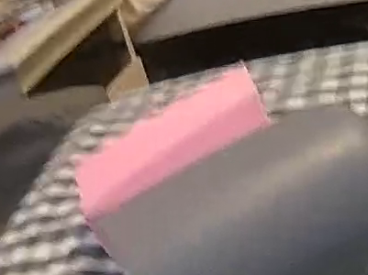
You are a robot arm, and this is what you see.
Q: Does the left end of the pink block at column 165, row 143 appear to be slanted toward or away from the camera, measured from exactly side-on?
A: Away from the camera
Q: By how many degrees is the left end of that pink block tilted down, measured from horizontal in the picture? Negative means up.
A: 30
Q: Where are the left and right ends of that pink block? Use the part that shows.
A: column 76, row 200 and column 258, row 92
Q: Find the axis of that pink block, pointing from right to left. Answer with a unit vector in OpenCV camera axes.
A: x=-0.87, y=0.46, z=0.16
